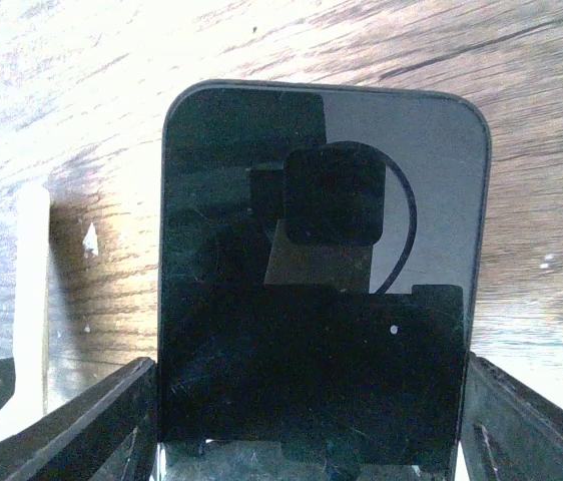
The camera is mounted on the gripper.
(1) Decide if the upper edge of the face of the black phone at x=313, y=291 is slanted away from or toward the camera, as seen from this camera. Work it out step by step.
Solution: Normal (right, down, forward): [-0.05, 0.08, -1.00]
Result: Toward.
